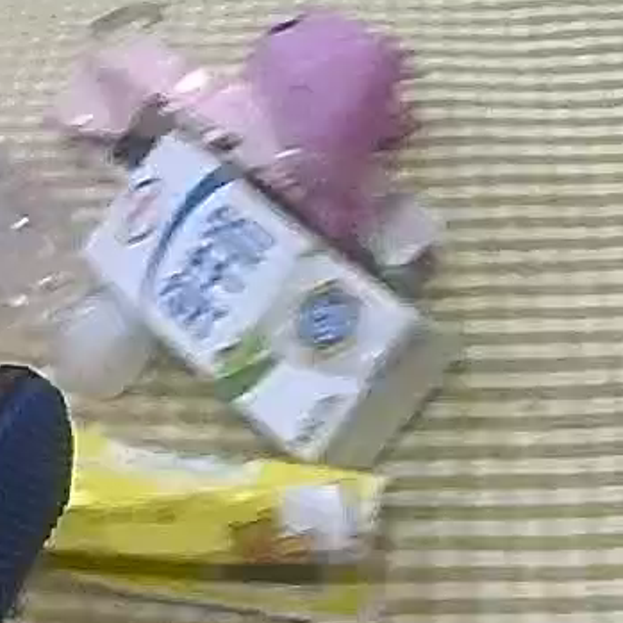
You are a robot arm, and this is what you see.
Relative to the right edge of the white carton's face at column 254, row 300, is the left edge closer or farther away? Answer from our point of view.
farther away
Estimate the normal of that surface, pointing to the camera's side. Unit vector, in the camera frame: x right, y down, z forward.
[-0.44, -0.24, -0.87]
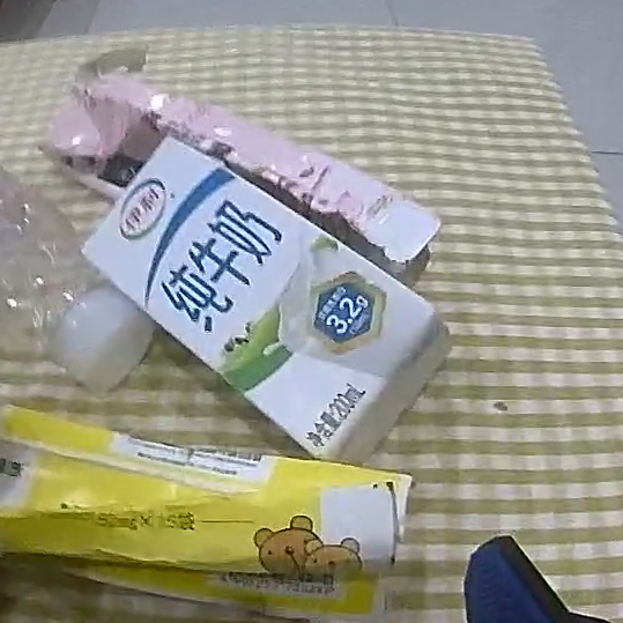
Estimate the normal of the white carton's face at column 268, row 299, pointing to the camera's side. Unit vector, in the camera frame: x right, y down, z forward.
[-0.28, -0.29, -0.92]
